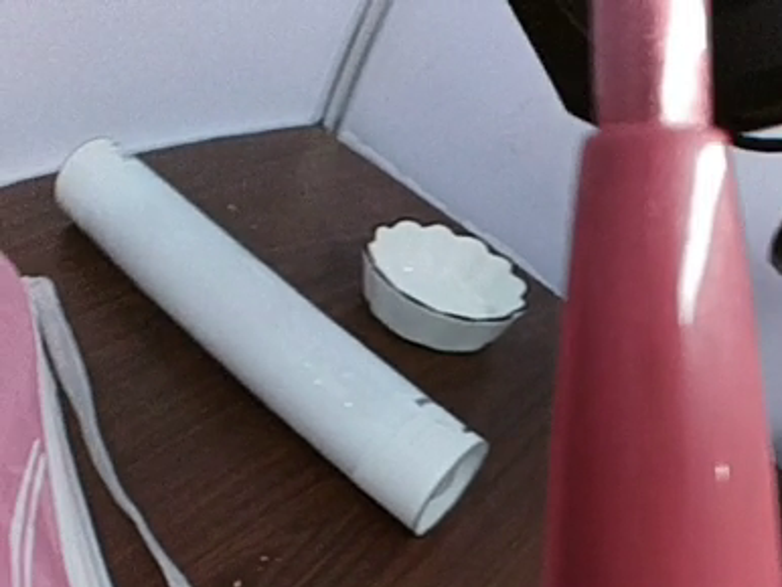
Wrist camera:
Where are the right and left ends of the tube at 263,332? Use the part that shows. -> 459,498 and 73,153
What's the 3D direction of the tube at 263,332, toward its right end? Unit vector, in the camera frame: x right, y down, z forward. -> (0.71, 0.55, -0.44)
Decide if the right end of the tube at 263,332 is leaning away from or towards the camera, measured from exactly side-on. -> towards the camera
